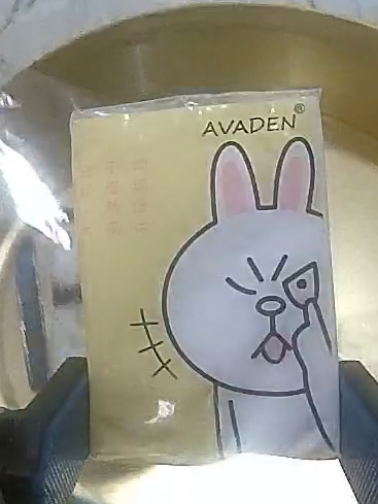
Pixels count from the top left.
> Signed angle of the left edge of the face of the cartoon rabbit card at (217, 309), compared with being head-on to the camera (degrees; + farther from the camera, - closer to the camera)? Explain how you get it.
Normal (right, down, forward): x=-0.08, y=0.00, z=-1.00
Result: 2
